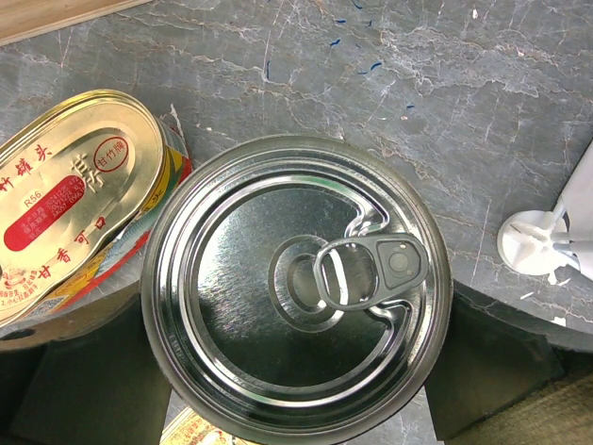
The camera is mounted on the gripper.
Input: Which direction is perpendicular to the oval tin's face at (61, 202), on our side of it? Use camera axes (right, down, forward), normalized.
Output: (-0.07, -0.06, -1.00)
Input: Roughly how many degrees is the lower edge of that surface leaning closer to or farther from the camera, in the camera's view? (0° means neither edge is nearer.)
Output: 7° closer
